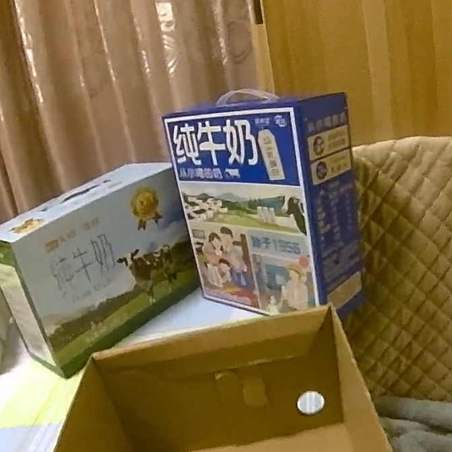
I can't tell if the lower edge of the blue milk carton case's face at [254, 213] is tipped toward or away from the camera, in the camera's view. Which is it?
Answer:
away from the camera
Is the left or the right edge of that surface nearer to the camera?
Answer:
the right edge
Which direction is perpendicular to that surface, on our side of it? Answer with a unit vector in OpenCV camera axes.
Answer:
x=-0.69, y=0.36, z=-0.63
